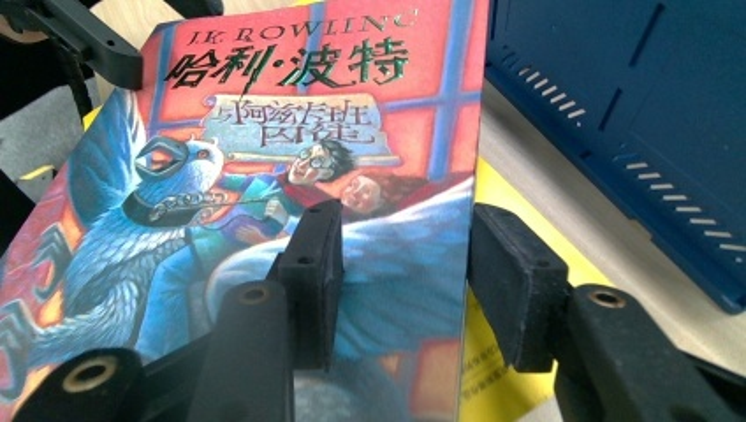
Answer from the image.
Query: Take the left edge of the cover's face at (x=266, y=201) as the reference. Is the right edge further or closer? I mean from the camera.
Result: Closer
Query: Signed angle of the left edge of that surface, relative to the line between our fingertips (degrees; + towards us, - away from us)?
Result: -13
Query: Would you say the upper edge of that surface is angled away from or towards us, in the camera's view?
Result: Away from us
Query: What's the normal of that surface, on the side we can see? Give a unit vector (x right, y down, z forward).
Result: x=-0.21, y=-0.49, z=-0.84
